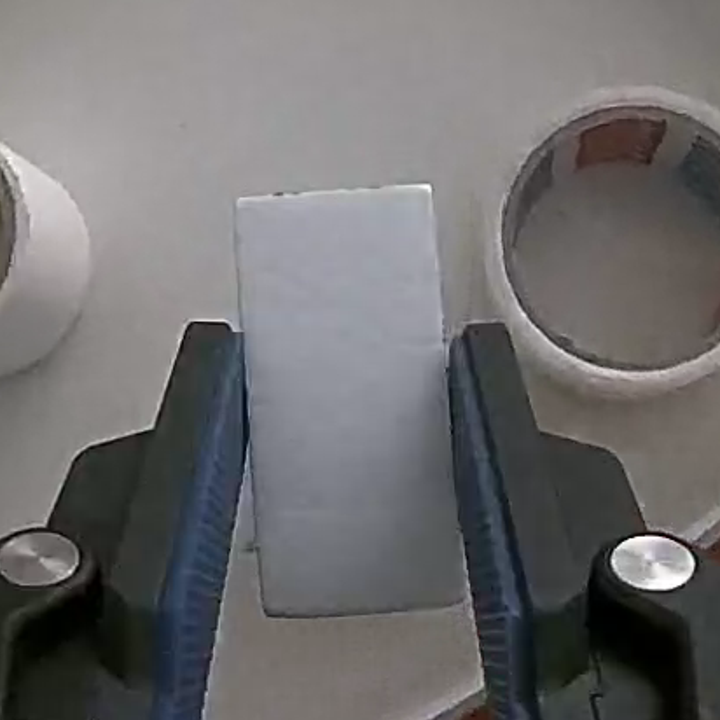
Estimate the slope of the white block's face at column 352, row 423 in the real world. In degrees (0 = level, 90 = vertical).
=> 11 degrees
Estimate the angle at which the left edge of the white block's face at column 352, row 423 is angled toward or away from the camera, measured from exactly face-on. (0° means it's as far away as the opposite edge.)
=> 0 degrees
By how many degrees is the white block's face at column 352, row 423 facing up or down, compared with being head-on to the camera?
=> 4 degrees down
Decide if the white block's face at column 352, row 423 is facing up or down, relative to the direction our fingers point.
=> Up
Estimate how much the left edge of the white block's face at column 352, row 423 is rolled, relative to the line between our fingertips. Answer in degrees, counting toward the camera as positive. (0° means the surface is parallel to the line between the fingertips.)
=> 0
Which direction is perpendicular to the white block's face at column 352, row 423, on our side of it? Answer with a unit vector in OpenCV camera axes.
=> x=0.01, y=0.00, z=-1.00
